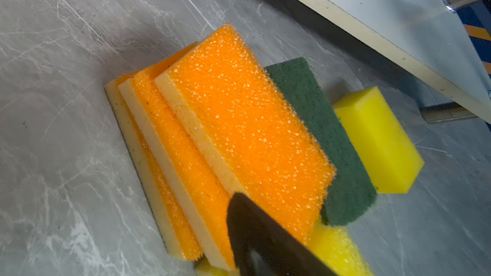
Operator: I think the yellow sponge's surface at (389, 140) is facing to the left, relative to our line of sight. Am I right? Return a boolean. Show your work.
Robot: Normal (right, down, forward): (0.75, -0.16, -0.65)
Result: false
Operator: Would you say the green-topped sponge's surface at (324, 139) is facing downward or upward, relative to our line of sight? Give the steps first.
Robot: Normal (right, down, forward): (0.73, -0.18, -0.66)
Result: upward
